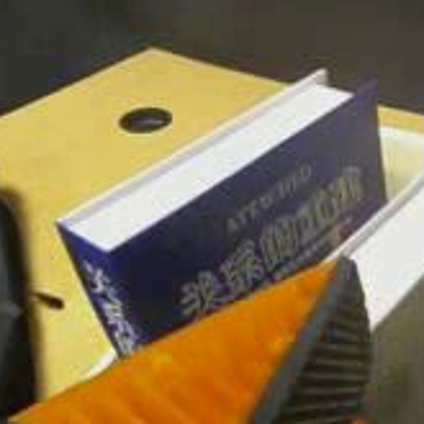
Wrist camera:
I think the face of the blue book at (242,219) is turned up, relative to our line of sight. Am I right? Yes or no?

no

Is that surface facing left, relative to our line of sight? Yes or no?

no

